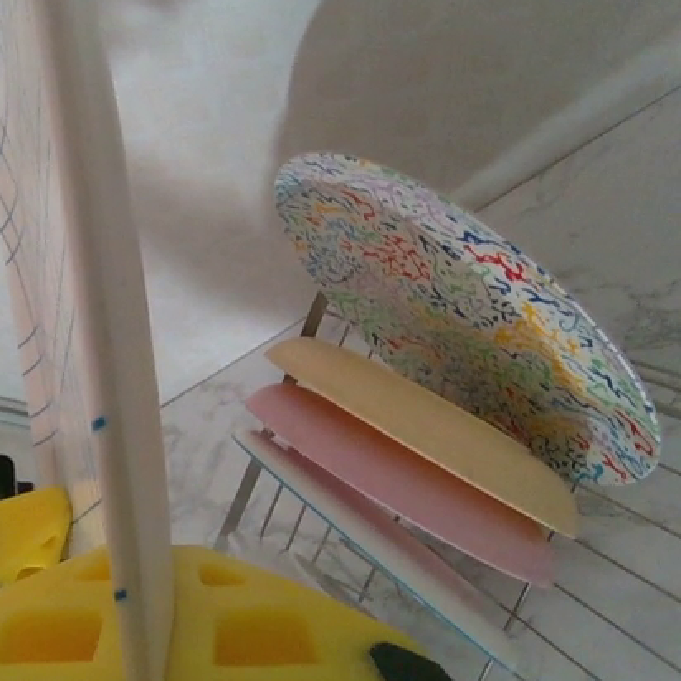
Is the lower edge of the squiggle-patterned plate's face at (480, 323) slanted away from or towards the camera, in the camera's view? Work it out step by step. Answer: Normal (right, down, forward): (-0.68, 0.69, -0.25)
Result: Away
